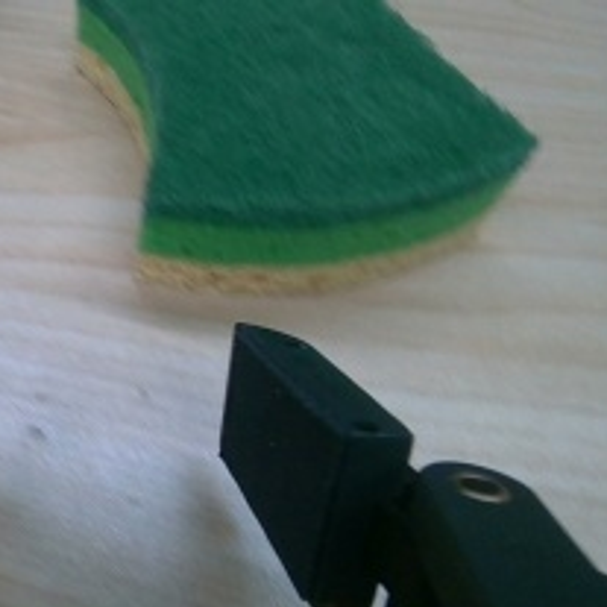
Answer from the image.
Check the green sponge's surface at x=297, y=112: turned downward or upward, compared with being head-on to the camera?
up

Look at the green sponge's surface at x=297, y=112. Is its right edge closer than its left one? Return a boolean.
false

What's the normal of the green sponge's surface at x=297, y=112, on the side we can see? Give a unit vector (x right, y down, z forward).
[0.27, -0.56, -0.78]

